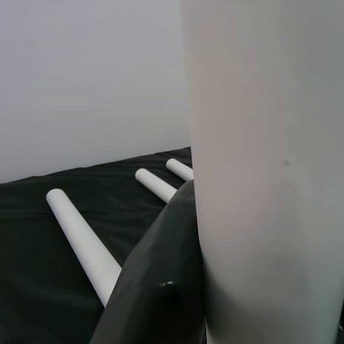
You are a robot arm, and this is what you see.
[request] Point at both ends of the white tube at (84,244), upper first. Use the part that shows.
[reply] (53,189) and (115,299)
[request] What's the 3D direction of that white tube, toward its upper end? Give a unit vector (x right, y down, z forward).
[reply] [-0.49, -0.38, 0.78]
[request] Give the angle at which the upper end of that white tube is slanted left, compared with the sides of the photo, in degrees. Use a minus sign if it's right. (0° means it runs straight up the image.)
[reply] 29
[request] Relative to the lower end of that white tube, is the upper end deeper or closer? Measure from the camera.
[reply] deeper
